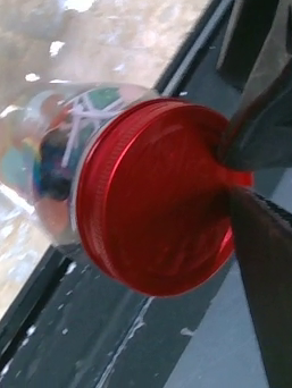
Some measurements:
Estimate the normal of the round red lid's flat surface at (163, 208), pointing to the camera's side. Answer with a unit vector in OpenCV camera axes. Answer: x=0.52, y=0.23, z=-0.82
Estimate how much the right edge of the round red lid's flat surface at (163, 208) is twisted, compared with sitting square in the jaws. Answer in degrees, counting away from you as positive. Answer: 28
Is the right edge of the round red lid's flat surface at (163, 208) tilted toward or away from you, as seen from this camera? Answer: Away from me
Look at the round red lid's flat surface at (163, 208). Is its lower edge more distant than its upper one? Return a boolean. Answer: True
